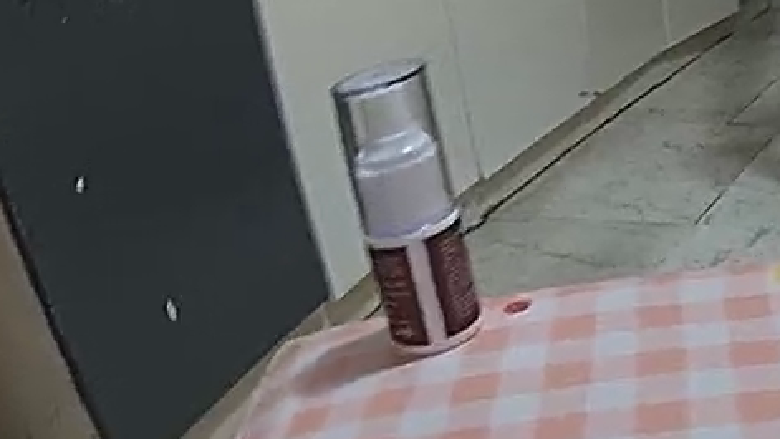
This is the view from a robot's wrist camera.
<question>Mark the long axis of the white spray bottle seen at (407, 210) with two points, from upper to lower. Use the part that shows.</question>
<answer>(376, 71) and (442, 349)</answer>
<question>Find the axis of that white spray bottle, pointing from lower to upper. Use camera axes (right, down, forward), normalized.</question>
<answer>[-0.26, -0.95, -0.17]</answer>
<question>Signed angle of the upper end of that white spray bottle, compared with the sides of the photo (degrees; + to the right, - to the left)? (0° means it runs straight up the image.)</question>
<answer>-13</answer>
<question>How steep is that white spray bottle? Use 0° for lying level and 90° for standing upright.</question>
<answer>81 degrees</answer>
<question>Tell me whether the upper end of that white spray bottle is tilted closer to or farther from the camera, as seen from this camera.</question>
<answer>closer</answer>
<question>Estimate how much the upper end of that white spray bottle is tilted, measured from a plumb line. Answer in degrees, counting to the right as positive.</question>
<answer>0</answer>
